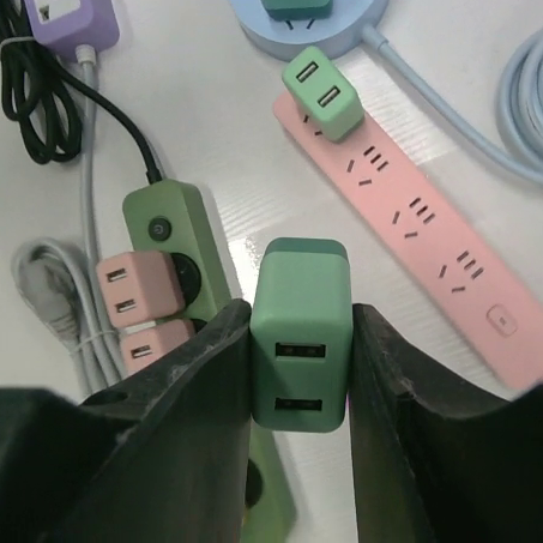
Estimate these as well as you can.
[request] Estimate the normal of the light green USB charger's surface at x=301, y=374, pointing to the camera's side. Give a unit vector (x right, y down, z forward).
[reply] (-0.10, 0.44, -0.89)
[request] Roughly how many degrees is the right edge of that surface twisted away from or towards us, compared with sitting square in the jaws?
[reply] 1 degree towards
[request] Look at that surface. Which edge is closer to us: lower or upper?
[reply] upper
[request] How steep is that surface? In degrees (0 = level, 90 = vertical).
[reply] 26 degrees
